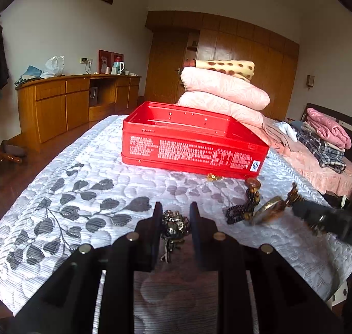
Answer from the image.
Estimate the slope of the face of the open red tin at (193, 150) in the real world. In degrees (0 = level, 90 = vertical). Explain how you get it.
Normal (right, down, forward): (0.02, 0.51, -0.86)
Up: (0.17, -0.85, -0.50)
Result: 90 degrees
